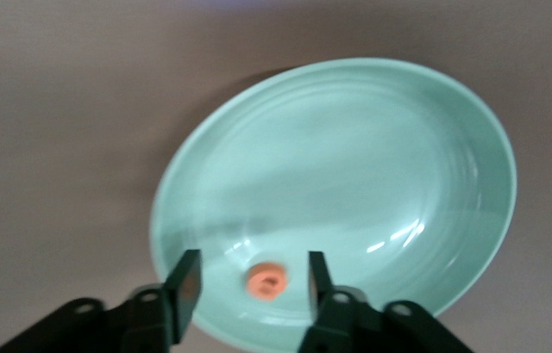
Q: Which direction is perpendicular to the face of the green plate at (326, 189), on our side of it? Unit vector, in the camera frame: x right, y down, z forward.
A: [0.10, 0.50, -0.86]
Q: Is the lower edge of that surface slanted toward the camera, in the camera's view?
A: No
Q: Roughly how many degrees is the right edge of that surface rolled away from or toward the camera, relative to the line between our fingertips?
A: 6 deg away
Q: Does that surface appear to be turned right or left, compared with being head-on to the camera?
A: Right
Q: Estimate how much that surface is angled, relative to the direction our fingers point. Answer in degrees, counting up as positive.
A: -19
